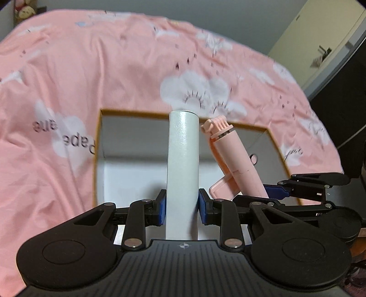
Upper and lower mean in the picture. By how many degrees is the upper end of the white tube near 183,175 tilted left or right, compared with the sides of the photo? Right by 1°
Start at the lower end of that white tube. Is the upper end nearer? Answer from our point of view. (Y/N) N
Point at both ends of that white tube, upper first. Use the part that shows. 185,111 and 181,240
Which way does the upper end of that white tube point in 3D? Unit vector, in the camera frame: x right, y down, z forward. x=0.03, y=-0.95, z=0.30
